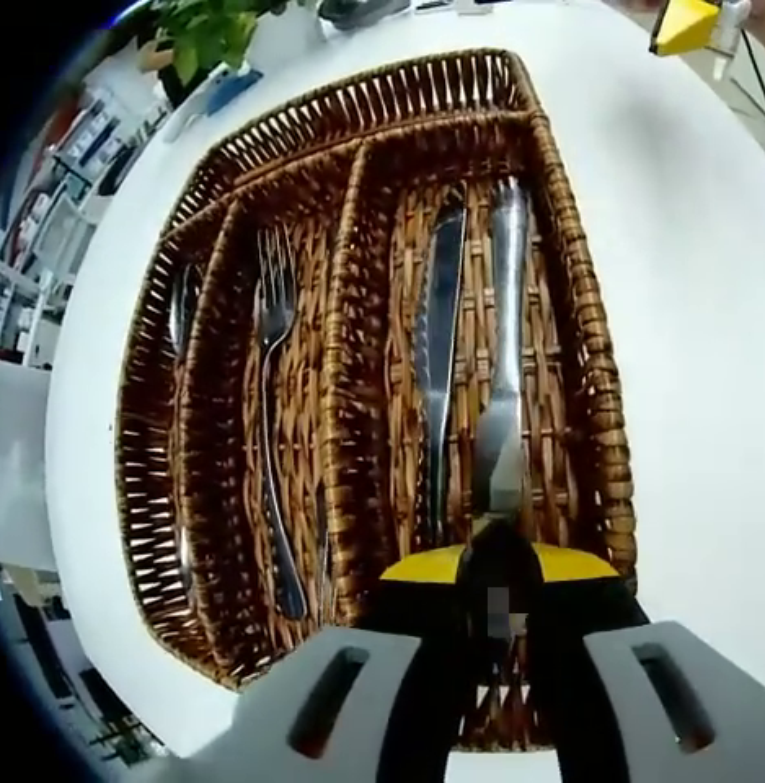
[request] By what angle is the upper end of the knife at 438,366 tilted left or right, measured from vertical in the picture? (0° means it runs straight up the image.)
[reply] 3° right.
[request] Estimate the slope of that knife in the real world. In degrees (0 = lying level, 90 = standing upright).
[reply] 0°.
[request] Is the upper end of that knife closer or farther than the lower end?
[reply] Farther.
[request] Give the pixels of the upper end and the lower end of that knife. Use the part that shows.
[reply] 451,187 and 435,545
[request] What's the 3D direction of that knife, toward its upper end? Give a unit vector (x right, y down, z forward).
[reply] [0.06, -0.98, 0.18]
